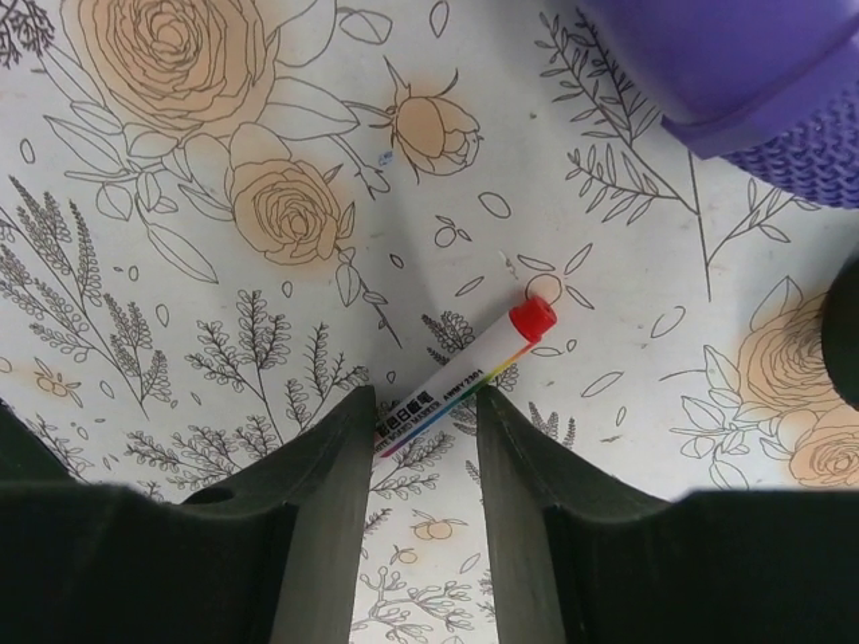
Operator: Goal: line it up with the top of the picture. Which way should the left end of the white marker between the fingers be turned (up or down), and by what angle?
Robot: Turn it up by 38°.
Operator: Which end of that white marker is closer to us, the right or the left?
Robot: Right.
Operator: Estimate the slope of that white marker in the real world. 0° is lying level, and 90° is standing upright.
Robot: 0°.
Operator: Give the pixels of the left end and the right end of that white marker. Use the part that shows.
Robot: [371, 450] and [550, 307]
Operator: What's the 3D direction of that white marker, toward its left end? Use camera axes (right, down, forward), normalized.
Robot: (-0.68, 0.60, 0.42)
